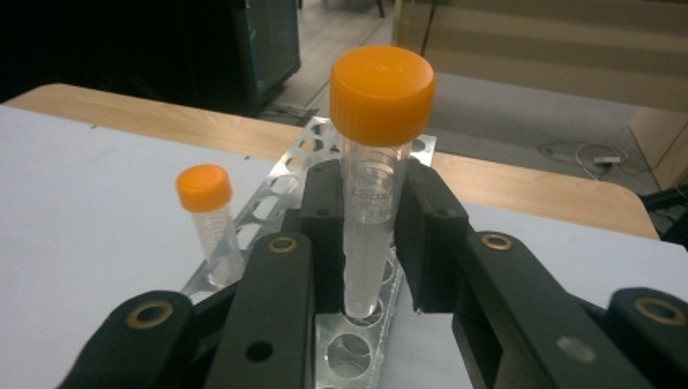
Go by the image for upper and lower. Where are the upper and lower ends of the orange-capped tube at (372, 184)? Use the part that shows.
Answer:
(385, 46) and (359, 318)
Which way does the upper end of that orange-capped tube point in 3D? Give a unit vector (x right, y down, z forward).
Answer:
(0.00, -0.64, -0.76)
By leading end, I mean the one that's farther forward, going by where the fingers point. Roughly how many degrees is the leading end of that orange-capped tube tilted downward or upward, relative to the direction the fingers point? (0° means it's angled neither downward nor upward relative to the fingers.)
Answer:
Down by 58 degrees.
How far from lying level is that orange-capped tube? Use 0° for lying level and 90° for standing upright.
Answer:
82 degrees.
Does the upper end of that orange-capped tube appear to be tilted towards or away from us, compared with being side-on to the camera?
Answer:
Towards.
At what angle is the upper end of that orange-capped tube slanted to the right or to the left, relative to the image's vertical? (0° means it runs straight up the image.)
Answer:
Right by 5 degrees.
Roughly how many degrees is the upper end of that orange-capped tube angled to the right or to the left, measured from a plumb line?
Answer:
0 degrees.
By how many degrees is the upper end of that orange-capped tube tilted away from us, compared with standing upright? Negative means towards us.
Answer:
-8
